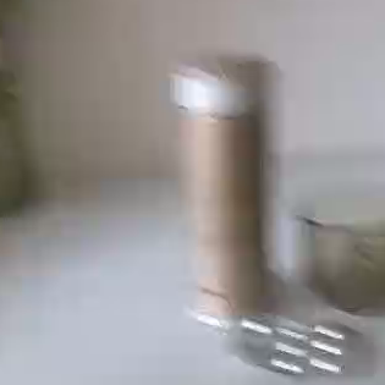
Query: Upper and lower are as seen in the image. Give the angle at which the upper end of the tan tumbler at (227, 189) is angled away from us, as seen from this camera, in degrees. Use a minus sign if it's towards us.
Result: -18
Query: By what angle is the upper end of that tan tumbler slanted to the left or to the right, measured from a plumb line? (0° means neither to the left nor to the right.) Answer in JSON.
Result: {"direction": "left", "degrees": 2}
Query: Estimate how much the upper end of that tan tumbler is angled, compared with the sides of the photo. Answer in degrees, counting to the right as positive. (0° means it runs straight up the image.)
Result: -4
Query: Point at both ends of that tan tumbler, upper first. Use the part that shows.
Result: (221, 57) and (239, 322)
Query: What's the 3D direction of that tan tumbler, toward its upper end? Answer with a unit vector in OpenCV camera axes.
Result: (-0.11, -0.95, -0.30)
